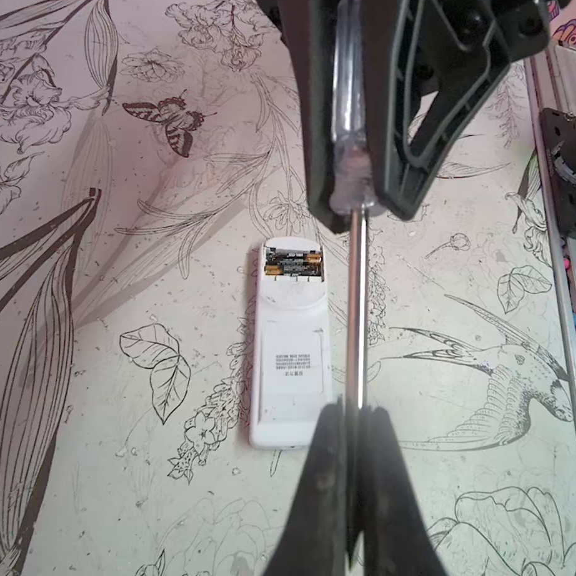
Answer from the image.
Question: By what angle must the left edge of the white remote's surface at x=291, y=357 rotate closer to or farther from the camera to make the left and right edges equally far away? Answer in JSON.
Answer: {"turn": "farther", "degrees": 7}

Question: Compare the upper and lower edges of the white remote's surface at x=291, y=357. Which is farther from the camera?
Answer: the upper edge

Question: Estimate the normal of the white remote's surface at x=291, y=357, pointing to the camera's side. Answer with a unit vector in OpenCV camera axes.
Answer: (0.10, -0.47, -0.88)

